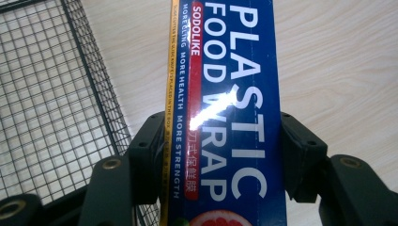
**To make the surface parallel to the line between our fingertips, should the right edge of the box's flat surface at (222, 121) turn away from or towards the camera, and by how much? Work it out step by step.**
Normal (right, down, forward): x=0.11, y=-0.25, z=-0.96
Line between the fingertips: x=1.00, y=0.01, z=0.00
Result: turn it 6 deg towards the camera

